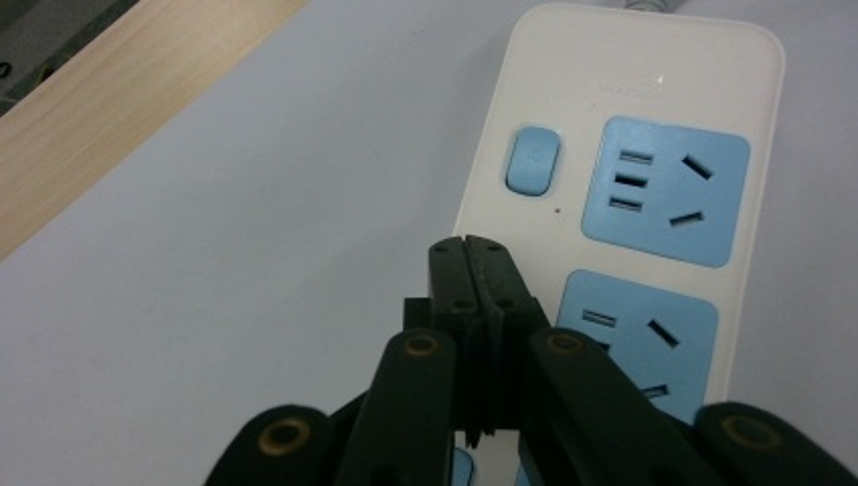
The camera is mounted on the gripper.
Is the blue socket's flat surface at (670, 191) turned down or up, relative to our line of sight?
Up.
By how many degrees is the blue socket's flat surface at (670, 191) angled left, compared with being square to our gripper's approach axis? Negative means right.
13
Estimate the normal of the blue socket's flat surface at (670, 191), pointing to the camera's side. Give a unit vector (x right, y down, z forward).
[-0.19, -0.23, -0.95]
